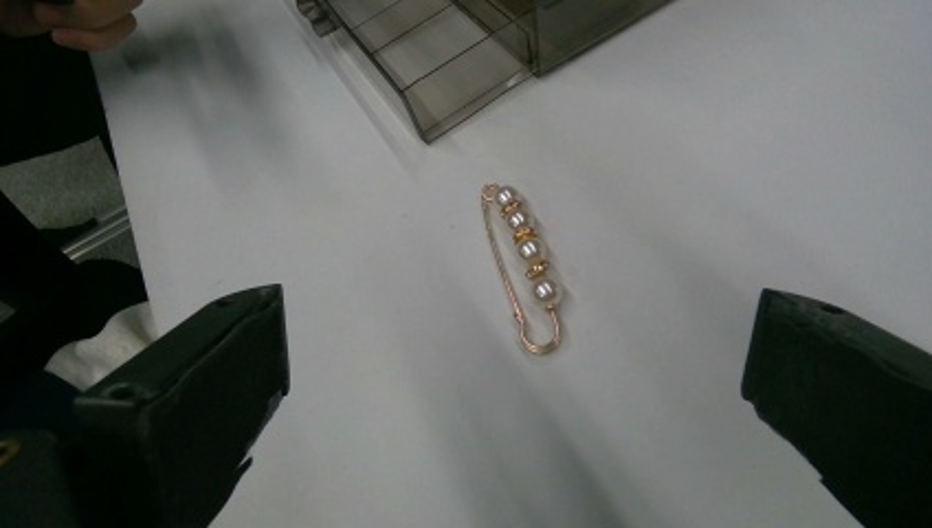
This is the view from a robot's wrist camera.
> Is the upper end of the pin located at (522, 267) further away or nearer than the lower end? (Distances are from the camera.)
further away
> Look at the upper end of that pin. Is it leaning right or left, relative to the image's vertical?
left
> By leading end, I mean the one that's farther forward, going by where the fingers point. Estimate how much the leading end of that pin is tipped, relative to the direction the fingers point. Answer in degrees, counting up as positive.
44
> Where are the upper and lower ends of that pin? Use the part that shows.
(493, 183) and (552, 351)
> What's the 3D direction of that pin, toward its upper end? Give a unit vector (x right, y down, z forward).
(-0.24, -0.85, 0.47)
